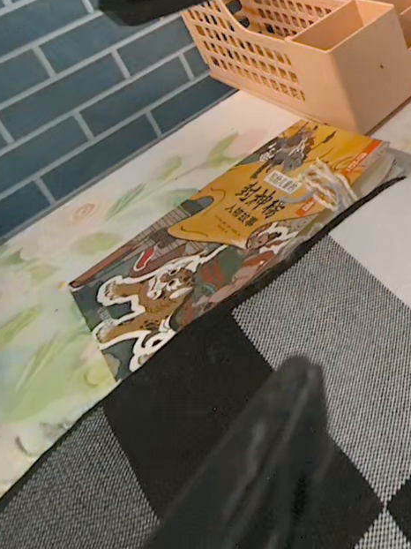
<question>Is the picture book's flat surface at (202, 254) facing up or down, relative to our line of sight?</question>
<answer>Up</answer>
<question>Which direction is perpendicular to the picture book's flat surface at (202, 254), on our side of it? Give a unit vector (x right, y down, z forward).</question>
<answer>x=-0.50, y=-0.71, z=-0.50</answer>
